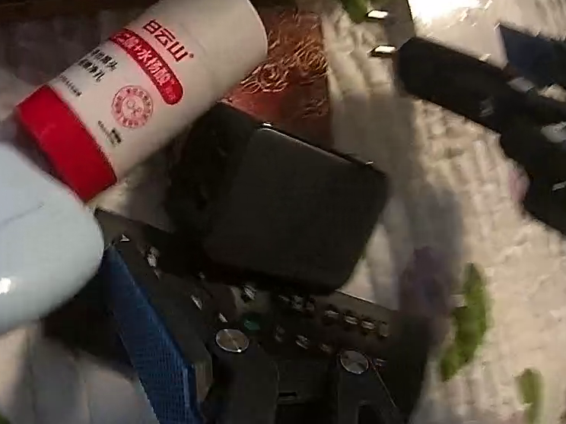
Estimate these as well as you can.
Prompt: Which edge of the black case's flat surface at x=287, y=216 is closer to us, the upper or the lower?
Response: upper

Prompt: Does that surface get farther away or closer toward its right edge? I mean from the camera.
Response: farther away

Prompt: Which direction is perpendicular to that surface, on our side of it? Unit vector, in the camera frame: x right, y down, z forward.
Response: (0.49, 0.38, -0.79)

